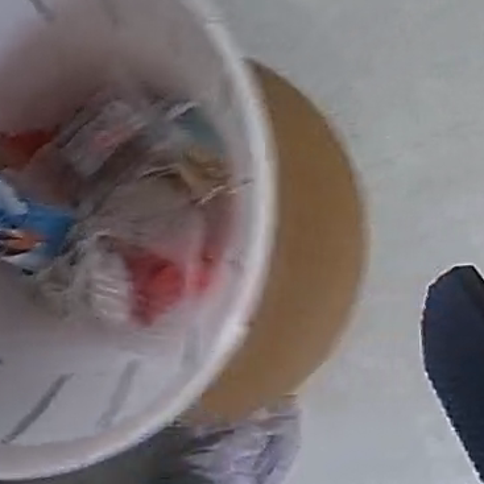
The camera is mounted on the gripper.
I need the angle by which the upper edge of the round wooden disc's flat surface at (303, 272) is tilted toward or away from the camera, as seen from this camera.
Toward the camera by 2 deg
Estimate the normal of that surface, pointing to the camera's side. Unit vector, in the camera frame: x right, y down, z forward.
[-0.10, 0.00, -0.99]
